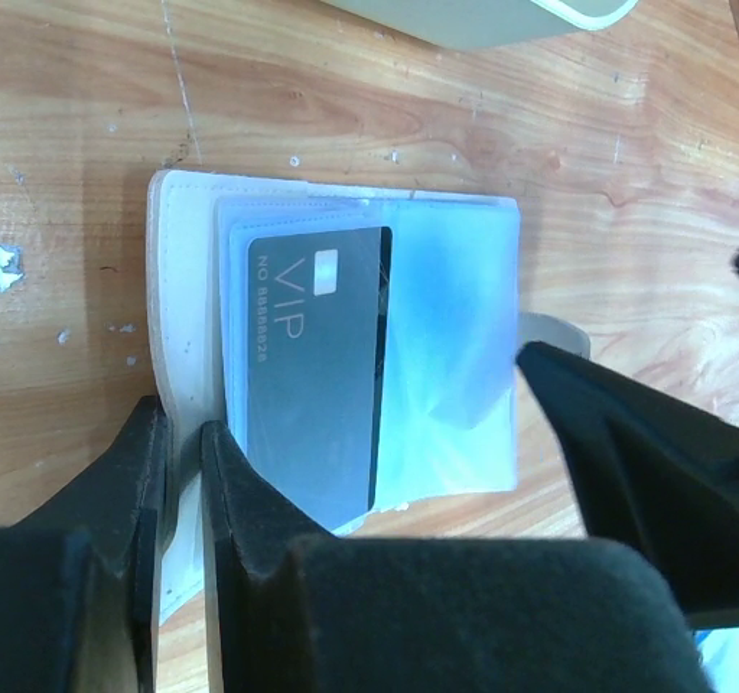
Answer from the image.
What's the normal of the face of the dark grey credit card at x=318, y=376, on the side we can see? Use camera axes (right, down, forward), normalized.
x=0.79, y=0.18, z=-0.59
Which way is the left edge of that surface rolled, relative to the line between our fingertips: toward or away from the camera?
Toward the camera
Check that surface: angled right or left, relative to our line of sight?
Right
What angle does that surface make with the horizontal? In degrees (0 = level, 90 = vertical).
3 deg
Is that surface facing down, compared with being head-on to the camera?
Yes
